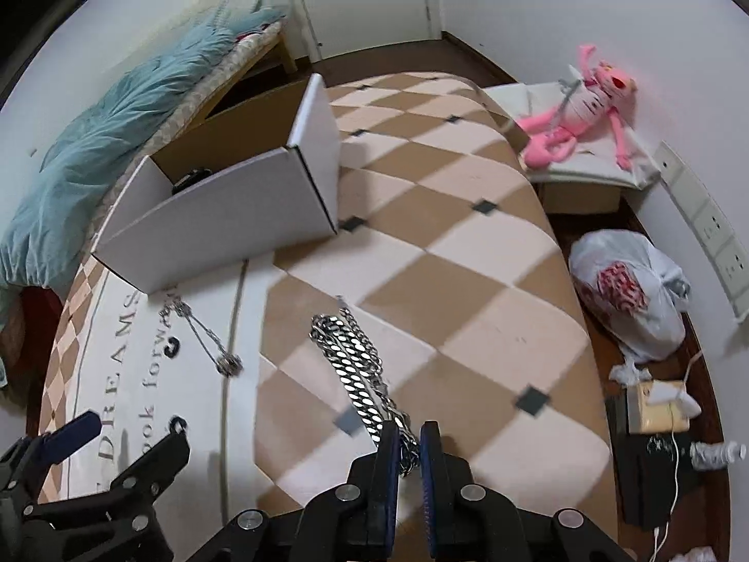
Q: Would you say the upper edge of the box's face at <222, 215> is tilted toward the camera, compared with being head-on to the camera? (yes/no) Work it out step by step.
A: Normal (right, down, forward): (0.07, 0.83, -0.55)
Result: yes
